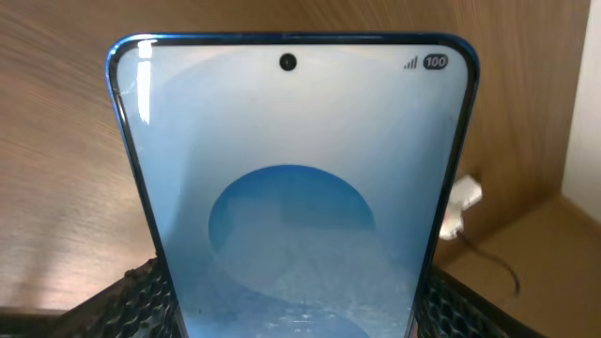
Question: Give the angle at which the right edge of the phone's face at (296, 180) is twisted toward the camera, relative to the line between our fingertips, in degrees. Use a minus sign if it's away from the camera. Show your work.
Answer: Normal (right, down, forward): [-0.03, 0.43, -0.90]
Line between the fingertips: [1.00, 0.01, 0.00]
Result: 1

